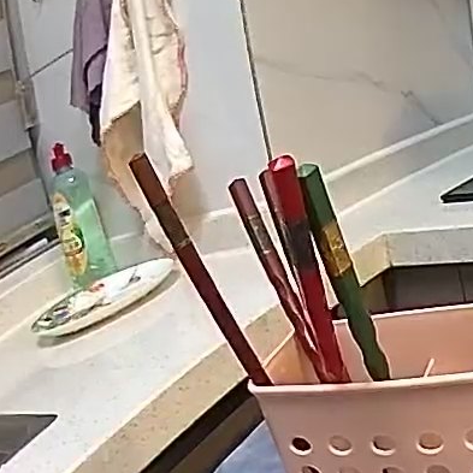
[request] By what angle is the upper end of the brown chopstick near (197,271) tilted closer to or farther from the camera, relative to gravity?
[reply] 1 degree closer.
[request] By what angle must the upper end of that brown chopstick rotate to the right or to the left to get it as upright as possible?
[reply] Turn it 12 degrees right.
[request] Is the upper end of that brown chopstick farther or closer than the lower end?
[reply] Closer.
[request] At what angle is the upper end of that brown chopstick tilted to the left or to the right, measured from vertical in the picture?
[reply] 29 degrees left.
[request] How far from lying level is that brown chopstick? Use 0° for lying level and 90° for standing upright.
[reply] 78 degrees.
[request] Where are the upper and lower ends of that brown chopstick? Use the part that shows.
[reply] (135,155) and (265,387)
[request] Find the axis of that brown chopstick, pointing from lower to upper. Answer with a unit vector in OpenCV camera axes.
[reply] [-0.48, -0.85, -0.22]
